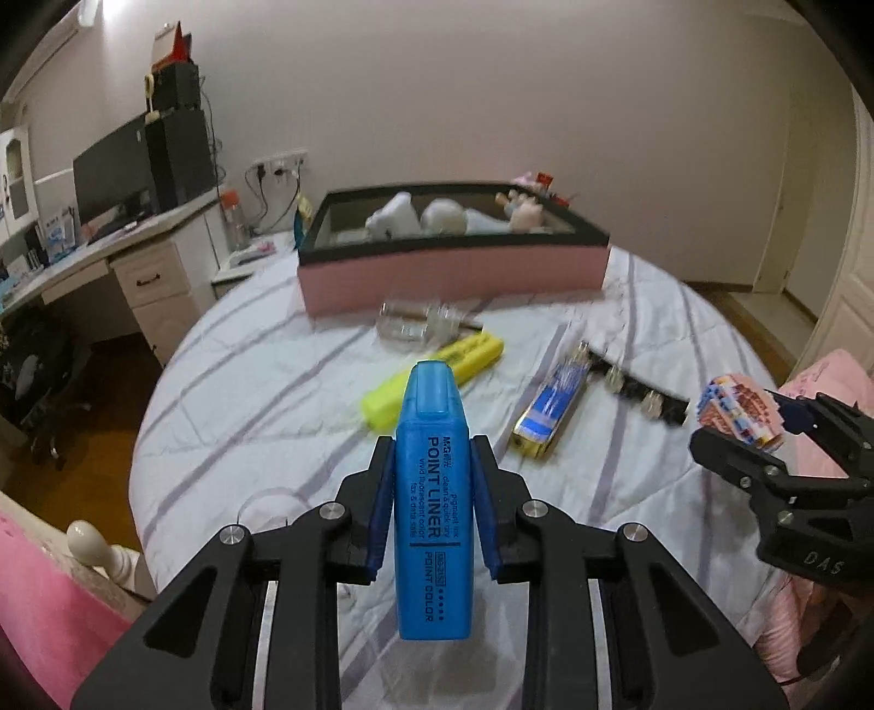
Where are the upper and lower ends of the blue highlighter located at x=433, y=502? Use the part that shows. x=431, y=360 and x=436, y=641
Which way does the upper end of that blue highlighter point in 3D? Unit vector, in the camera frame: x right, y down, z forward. (-0.03, -0.81, 0.58)
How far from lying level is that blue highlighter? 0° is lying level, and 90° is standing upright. 16 degrees
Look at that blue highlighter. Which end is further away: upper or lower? upper
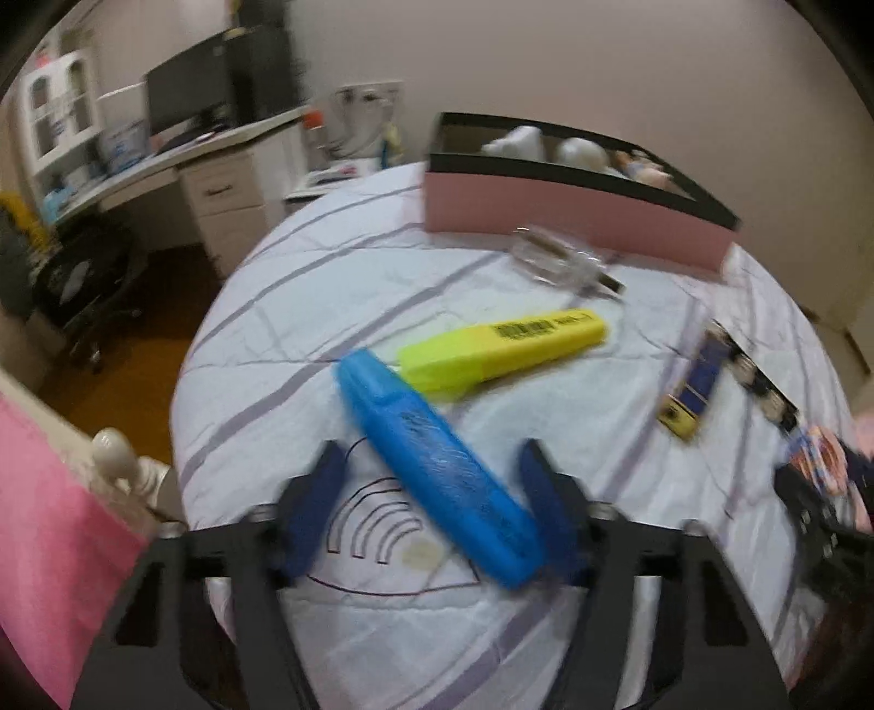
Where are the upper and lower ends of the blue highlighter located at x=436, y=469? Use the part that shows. x=344, y=357 and x=534, y=574
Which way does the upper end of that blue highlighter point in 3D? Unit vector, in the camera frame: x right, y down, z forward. (-0.64, -0.62, 0.46)
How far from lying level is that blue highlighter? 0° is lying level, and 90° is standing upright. 3 degrees
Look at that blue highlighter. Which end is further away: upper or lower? upper
